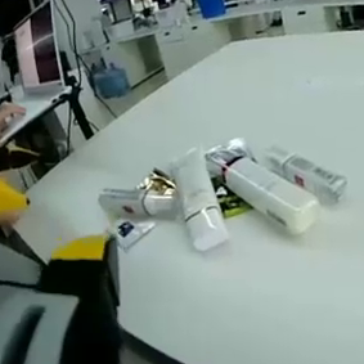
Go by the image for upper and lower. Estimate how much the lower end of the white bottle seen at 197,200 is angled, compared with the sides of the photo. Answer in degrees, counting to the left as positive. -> -15
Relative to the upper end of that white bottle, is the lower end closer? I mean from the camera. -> yes
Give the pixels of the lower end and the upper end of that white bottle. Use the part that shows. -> 211,248 and 185,151
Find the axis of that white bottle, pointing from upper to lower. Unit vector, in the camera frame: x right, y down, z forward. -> [0.11, 0.59, -0.80]
